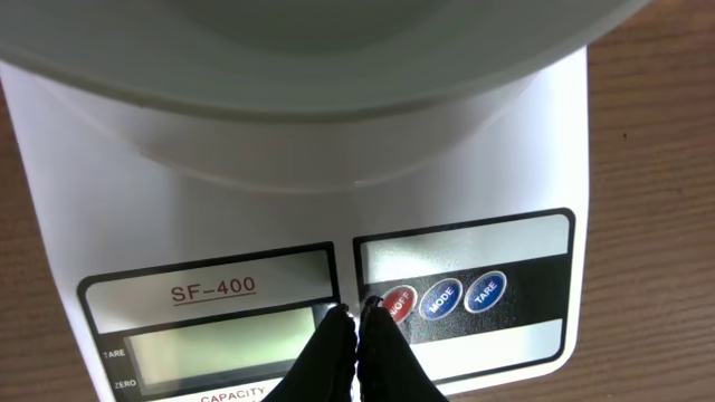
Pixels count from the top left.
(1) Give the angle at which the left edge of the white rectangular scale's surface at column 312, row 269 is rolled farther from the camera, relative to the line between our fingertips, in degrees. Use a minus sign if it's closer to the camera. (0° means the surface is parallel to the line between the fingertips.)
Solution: -8
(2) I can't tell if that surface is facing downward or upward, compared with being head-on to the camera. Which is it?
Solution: downward
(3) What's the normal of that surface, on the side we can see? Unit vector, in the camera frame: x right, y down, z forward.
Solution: [0.14, 0.23, -0.96]
